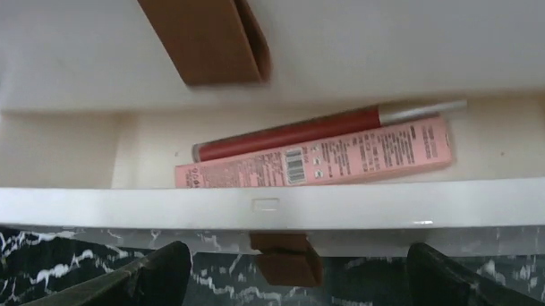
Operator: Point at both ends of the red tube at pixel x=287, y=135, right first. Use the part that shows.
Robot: x=380, y=116 and x=192, y=154
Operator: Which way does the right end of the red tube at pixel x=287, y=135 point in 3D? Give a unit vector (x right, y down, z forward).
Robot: (0.94, -0.19, -0.28)
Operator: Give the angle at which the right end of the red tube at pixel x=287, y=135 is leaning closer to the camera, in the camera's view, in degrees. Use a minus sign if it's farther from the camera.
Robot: 14
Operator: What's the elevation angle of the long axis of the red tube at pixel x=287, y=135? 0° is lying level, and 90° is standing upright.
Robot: 2°
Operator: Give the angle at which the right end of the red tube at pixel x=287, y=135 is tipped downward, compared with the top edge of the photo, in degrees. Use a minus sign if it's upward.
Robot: -12
